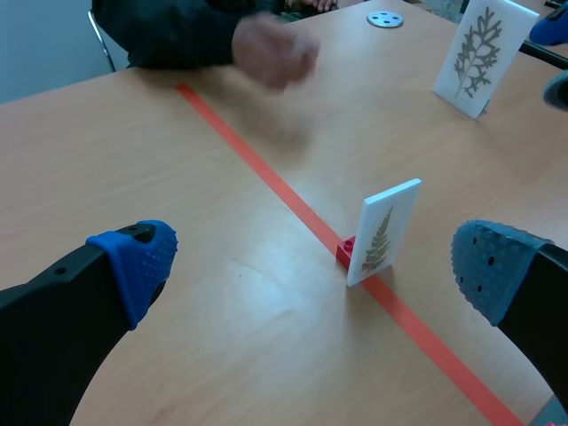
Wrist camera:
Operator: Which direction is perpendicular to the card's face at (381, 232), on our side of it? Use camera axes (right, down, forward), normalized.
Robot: x=0.47, y=0.60, z=-0.65
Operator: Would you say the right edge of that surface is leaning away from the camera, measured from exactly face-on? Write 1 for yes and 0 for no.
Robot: 1
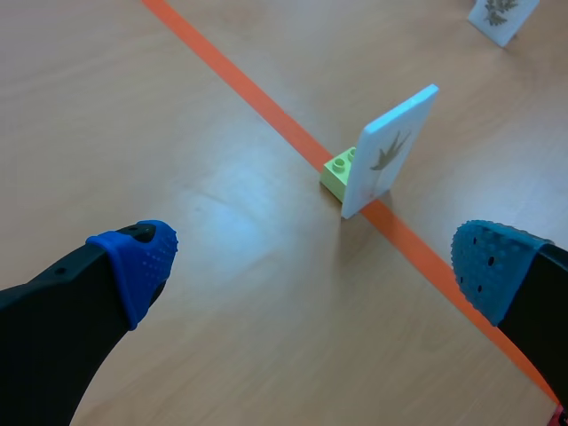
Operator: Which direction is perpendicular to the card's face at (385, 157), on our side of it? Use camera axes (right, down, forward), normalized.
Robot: x=0.62, y=0.66, z=-0.42
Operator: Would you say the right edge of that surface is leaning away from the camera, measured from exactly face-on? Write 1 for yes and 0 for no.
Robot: 1
